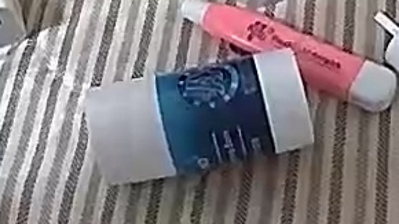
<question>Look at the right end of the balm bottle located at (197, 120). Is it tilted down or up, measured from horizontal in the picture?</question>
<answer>Up</answer>
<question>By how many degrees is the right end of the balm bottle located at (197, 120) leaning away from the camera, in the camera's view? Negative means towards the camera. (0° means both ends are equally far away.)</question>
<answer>-4</answer>
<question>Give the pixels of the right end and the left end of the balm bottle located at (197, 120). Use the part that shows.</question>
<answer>(305, 91) and (88, 146)</answer>
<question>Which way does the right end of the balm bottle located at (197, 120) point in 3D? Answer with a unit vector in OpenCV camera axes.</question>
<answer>[0.96, -0.26, -0.07]</answer>
